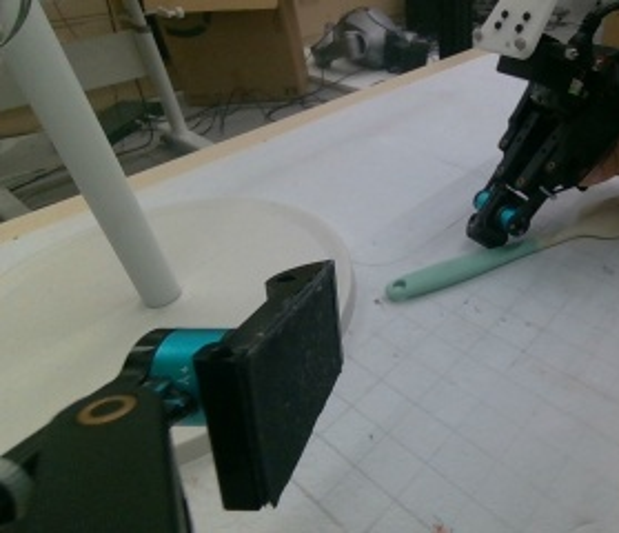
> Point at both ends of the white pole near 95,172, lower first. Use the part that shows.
163,306 and 5,2
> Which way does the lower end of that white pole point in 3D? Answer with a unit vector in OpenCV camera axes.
(0.18, 0.79, 0.59)
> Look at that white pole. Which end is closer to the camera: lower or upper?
the upper end
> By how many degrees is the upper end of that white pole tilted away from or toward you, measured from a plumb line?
0°
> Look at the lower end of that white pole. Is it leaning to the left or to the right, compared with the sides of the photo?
to the right
